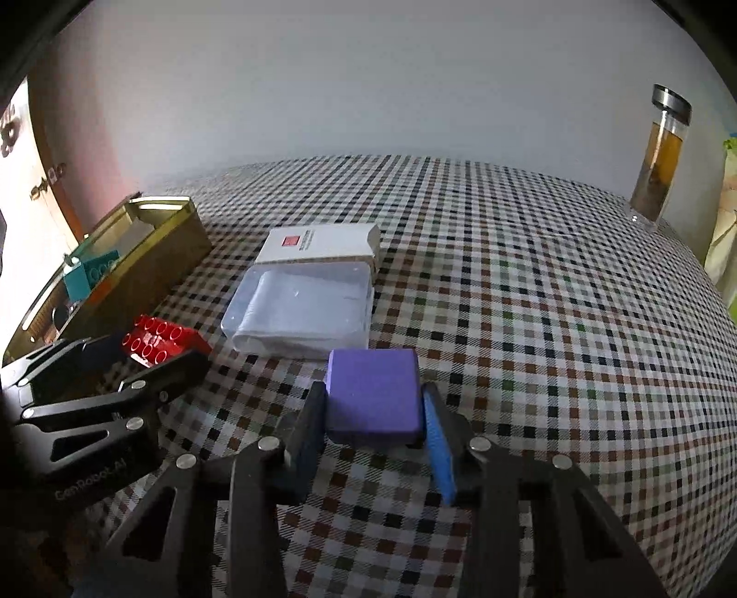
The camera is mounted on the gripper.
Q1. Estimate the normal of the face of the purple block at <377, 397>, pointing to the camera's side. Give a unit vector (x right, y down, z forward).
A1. [-0.06, -0.66, -0.75]

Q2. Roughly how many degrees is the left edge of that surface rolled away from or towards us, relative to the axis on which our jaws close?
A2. Away from us by 3 degrees

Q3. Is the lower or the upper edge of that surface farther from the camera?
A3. The upper edge

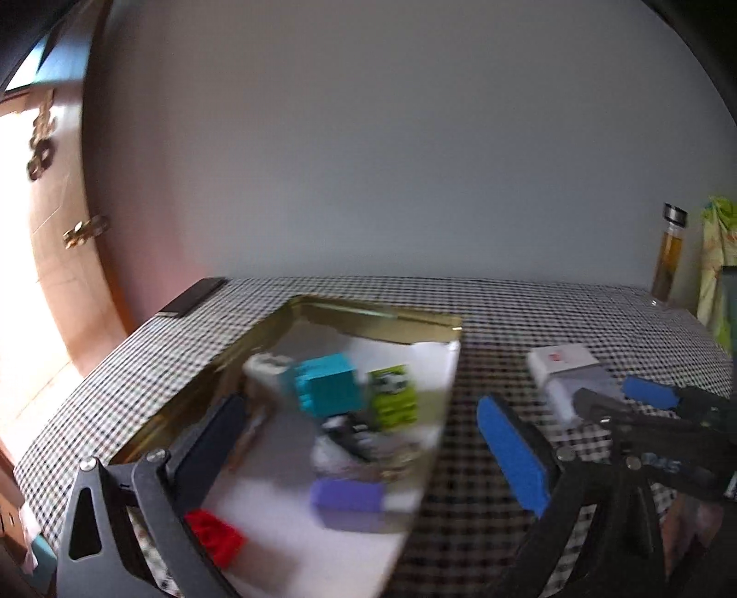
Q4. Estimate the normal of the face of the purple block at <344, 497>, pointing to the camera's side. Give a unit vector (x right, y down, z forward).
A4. [-0.06, -0.91, -0.41]

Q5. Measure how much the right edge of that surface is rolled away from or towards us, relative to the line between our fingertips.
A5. Towards us by 5 degrees

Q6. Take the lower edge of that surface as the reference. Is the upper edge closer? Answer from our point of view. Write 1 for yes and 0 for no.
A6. 0

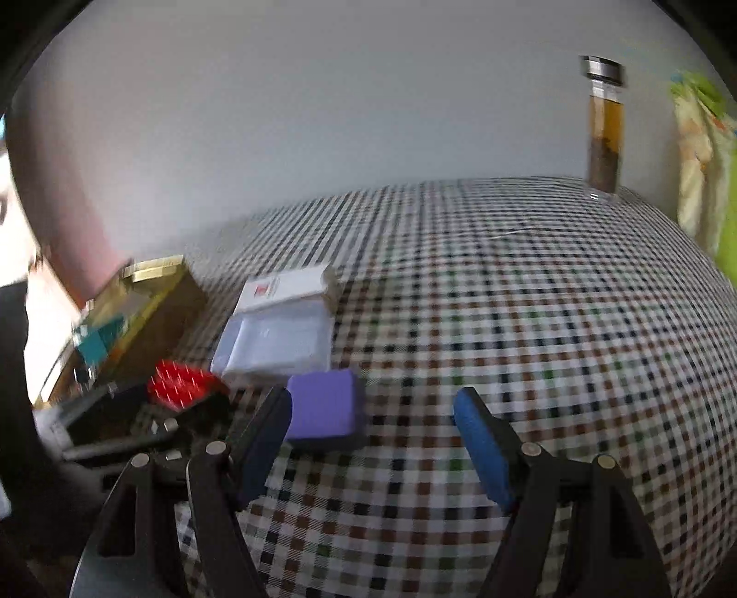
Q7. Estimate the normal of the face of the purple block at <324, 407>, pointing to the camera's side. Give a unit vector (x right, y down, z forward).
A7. [-0.20, -0.74, -0.64]

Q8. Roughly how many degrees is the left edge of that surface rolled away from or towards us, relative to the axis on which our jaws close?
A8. Away from us by 12 degrees

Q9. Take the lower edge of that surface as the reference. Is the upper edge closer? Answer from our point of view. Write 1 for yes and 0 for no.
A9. 0

